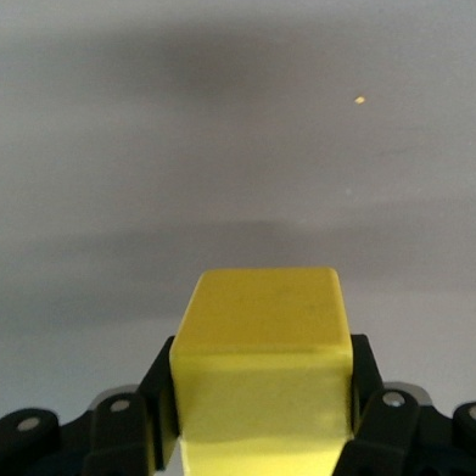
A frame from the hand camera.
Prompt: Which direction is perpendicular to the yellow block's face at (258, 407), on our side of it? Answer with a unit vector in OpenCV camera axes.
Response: x=-0.12, y=0.40, z=-0.91

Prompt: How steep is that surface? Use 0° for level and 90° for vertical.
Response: 4°.

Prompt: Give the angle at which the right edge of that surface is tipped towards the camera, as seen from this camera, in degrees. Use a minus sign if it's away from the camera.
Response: 5

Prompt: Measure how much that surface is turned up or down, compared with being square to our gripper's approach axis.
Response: 11° down.

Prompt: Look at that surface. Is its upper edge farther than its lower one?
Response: No.

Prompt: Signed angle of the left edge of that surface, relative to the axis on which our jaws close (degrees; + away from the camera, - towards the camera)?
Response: 1

